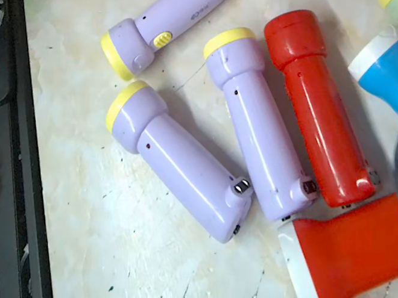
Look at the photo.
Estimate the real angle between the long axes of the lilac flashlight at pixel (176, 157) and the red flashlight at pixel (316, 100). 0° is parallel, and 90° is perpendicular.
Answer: 39 deg
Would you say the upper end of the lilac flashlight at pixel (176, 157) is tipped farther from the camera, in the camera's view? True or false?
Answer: true
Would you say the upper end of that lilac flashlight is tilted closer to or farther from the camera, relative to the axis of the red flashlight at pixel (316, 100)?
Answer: farther
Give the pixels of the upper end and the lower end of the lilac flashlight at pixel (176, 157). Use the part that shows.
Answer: (118, 95) and (240, 226)
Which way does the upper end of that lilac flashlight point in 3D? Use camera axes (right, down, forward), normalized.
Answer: [-0.73, -0.62, 0.29]
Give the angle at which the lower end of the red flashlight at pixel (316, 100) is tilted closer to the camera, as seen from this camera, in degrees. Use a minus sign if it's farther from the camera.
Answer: 10
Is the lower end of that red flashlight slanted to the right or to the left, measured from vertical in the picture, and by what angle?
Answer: right by 18 deg
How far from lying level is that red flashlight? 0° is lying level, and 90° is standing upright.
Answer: 4 deg
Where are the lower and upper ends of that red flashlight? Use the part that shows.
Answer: (350, 204) and (287, 13)
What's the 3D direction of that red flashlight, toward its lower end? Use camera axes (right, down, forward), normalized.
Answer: [0.19, 0.97, -0.13]
